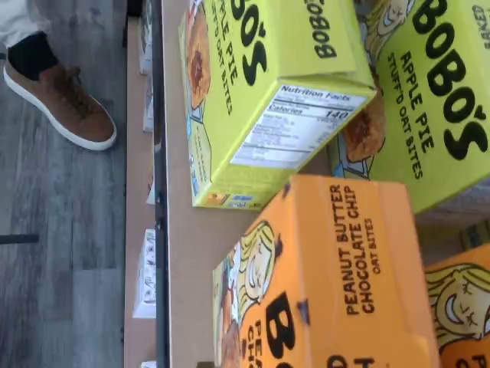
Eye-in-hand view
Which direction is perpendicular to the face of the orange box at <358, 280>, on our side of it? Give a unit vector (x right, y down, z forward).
[0.21, -0.45, -0.87]
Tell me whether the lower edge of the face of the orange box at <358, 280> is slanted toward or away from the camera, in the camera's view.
toward
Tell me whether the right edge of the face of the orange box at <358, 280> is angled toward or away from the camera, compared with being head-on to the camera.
away
